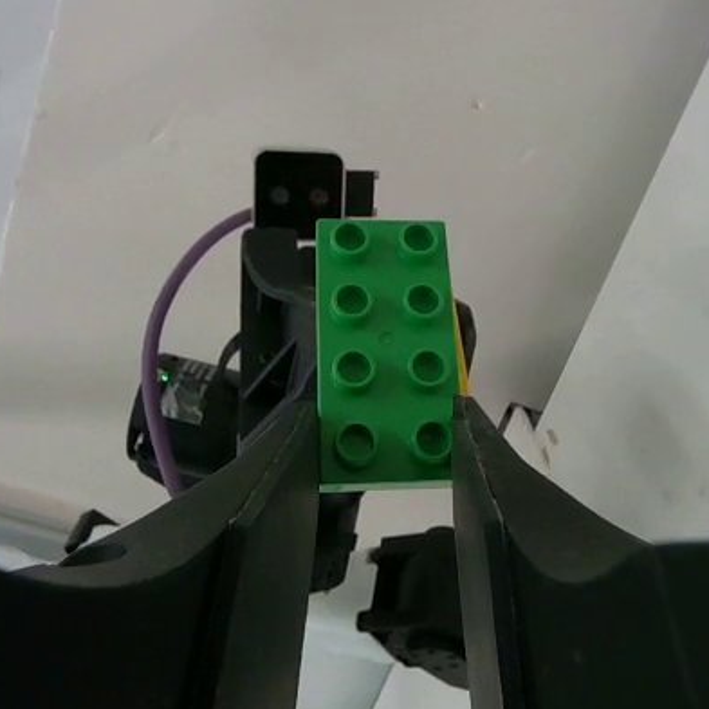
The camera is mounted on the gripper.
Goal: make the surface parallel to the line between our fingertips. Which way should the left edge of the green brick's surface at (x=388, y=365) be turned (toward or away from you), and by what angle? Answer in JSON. {"turn": "away", "degrees": 2}
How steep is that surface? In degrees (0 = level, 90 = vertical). 74°
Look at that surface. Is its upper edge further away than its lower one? Yes
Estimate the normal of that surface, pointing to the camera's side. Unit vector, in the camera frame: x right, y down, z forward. x=-0.05, y=-0.41, z=-0.91
